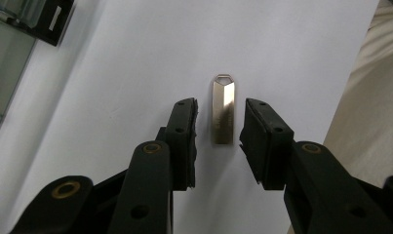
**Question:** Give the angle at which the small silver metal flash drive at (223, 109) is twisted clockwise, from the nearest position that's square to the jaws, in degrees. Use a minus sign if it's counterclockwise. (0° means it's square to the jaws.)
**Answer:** 2

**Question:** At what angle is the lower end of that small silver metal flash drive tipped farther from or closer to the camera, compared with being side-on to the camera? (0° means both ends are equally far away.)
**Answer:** Closer by 3°

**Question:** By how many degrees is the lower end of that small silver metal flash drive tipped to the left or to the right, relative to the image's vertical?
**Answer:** Left by 2°

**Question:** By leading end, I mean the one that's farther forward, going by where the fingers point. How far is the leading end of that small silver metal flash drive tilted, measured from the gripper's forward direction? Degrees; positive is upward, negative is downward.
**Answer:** 72

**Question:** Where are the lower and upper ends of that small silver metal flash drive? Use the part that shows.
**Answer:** (222, 144) and (224, 74)

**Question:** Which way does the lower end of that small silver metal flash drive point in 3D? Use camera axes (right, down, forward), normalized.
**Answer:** x=-0.03, y=1.00, z=-0.01

